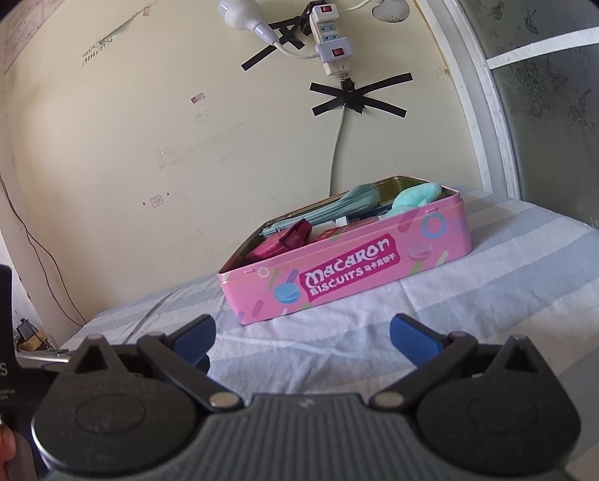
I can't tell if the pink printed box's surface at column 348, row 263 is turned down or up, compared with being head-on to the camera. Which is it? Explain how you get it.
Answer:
Normal (right, down, forward): x=-0.08, y=0.30, z=-0.95
Result: down
